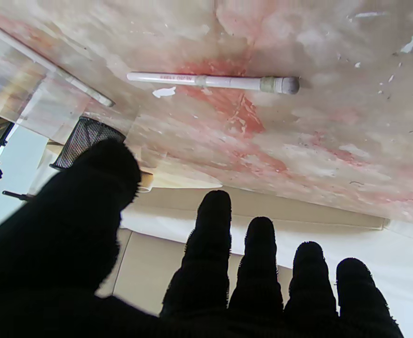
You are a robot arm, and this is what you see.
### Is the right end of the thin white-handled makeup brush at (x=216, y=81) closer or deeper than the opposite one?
closer

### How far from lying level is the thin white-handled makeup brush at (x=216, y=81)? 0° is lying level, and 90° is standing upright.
1 degree

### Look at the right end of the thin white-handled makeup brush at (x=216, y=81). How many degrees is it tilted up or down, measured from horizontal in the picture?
4 degrees down

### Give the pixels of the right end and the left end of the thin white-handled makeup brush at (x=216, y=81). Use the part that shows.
(x=299, y=87) and (x=127, y=75)

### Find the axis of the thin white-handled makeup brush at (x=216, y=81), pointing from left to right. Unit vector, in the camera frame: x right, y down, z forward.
x=0.83, y=0.19, z=-0.52

